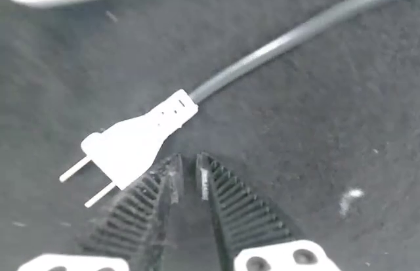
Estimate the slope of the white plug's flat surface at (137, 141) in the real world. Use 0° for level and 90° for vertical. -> 3°.
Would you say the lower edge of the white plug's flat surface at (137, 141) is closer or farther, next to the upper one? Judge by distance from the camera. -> Farther.
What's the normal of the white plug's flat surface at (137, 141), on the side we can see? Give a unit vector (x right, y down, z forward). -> x=0.20, y=0.31, z=-0.93
